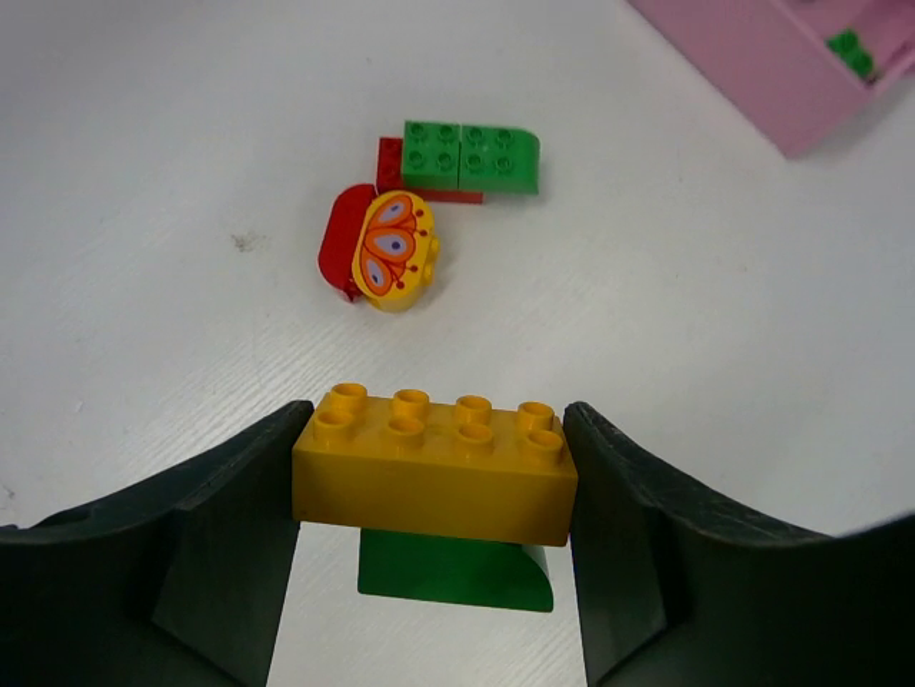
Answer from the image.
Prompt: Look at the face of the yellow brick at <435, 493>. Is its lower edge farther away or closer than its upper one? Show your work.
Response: Normal (right, down, forward): (-0.04, 0.30, -0.95)
Result: farther away

